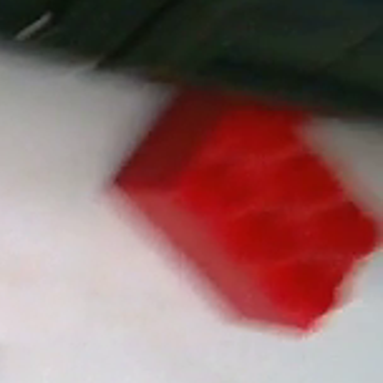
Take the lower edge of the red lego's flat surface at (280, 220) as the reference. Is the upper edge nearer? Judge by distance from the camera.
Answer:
Yes
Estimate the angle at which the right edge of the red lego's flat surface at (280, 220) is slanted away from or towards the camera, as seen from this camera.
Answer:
Away by 47°
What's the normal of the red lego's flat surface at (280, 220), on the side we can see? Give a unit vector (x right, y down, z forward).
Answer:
[0.69, 0.09, -0.72]
